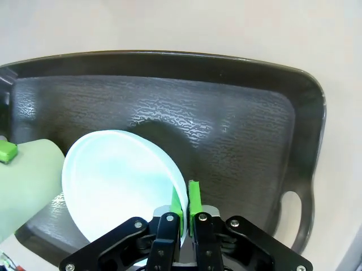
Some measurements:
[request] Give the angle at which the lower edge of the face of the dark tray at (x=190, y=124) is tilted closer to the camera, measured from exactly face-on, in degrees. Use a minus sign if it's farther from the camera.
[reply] -7
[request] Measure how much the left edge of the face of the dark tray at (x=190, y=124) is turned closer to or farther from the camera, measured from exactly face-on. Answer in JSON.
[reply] {"direction": "farther", "degrees": 8}
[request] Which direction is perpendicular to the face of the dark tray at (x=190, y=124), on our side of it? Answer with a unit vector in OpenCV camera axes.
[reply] (-0.18, 0.17, -0.97)
